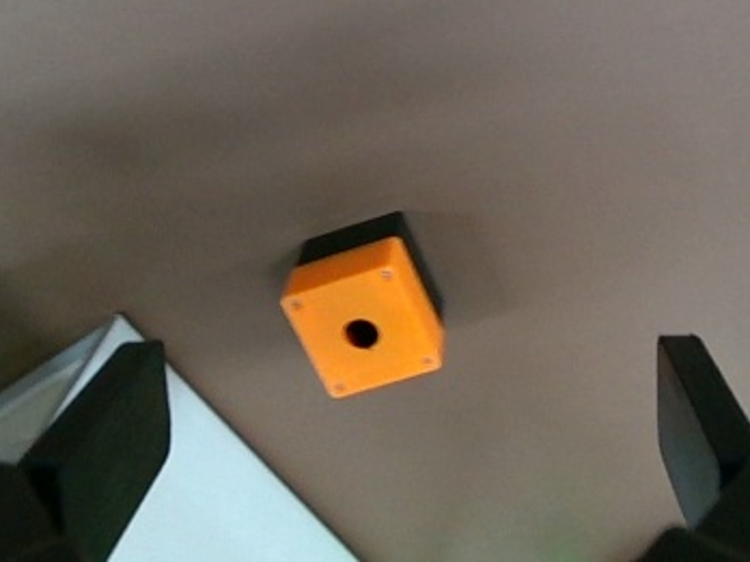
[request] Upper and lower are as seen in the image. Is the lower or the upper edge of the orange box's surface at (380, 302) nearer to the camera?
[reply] the upper edge
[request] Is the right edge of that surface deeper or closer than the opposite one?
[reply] closer
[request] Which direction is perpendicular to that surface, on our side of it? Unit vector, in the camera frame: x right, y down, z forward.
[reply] [-0.12, 0.57, -0.82]
